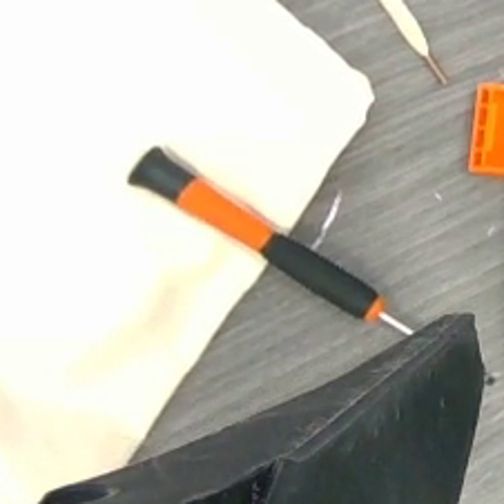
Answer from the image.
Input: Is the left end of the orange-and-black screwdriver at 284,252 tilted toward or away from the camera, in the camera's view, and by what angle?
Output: 8 deg away
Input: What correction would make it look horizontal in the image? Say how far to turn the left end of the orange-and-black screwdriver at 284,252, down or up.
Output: turn it 32 deg down
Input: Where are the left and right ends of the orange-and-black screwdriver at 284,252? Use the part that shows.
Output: 140,161 and 411,332
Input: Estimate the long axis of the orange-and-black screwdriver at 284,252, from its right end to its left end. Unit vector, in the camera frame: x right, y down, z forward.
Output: (-0.81, -0.57, 0.15)
